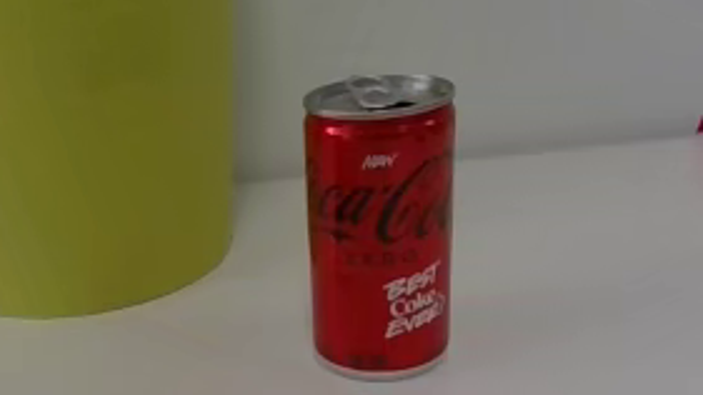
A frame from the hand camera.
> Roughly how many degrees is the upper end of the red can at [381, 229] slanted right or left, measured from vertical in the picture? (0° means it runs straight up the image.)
1° left.
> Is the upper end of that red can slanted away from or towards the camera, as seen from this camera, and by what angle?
23° towards.
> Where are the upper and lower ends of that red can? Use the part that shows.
[378, 76] and [384, 376]
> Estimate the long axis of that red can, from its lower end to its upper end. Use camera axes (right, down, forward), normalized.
(-0.05, -0.94, -0.35)
